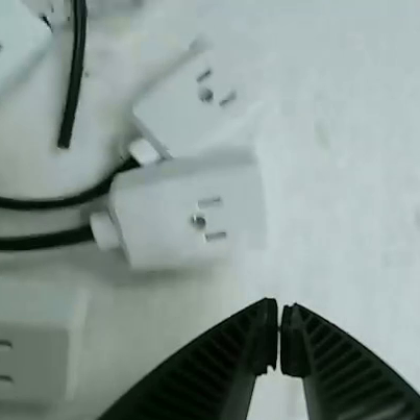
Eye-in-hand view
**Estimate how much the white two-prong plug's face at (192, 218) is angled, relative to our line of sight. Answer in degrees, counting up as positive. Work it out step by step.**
Normal (right, down, forward): x=-0.04, y=0.37, z=-0.93
Result: -23

